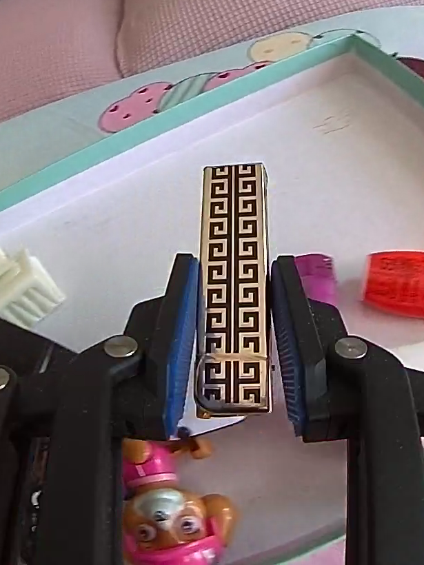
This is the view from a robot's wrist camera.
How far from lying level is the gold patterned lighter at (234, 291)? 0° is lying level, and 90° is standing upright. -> 5°
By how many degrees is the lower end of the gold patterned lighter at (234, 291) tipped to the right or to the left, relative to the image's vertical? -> 1° to the left
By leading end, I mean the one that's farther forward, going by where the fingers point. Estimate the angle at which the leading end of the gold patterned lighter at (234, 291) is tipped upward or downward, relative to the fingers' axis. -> 35° upward
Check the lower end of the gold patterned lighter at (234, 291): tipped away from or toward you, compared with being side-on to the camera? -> Toward me
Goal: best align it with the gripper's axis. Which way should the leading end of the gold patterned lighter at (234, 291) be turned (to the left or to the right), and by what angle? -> Turn it 1° to the left
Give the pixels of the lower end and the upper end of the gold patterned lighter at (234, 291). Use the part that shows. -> (232, 418) and (236, 163)
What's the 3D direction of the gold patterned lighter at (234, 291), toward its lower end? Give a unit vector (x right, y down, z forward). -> [-0.04, 0.92, -0.39]
